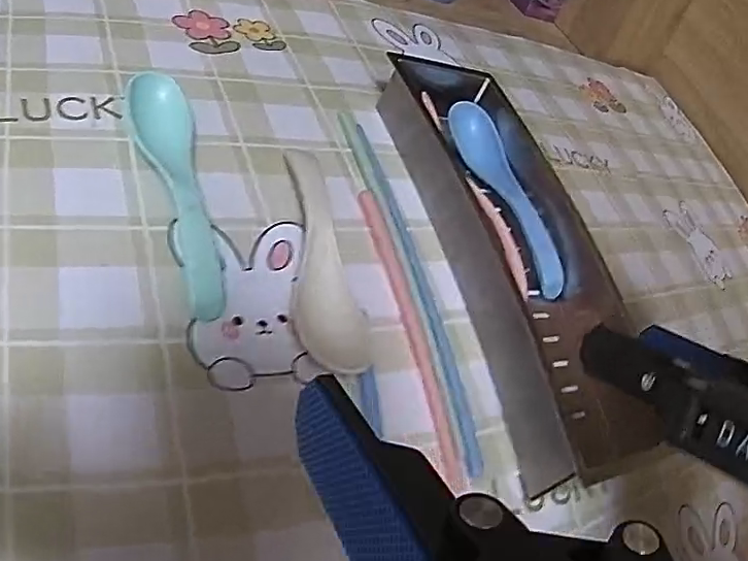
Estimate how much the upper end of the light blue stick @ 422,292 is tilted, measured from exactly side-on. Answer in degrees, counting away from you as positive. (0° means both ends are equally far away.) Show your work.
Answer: Ends: upper 347,112; lower 479,477
Axis, lower to upper (right, down, forward): x=-0.29, y=-0.81, z=0.50
Result: 30
